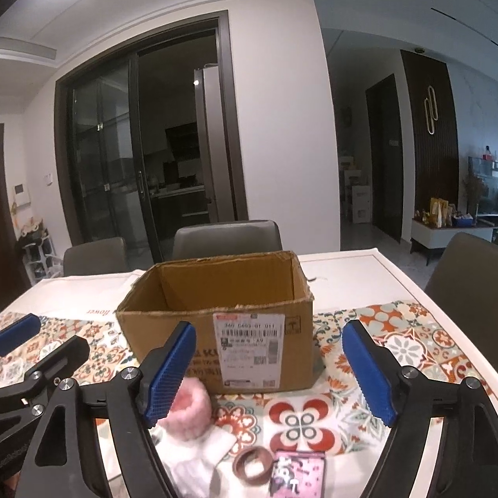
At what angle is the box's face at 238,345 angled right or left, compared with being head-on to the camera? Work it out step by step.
Normal (right, down, forward): x=-0.04, y=0.36, z=-0.93
Result: 6 degrees left
